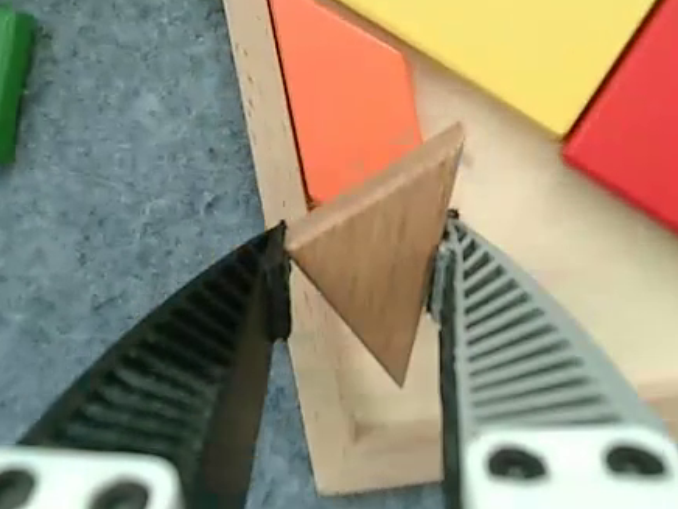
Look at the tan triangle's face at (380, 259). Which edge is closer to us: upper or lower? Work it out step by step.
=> Normal (right, down, forward): [0.12, 0.49, -0.86]
Result: Upper
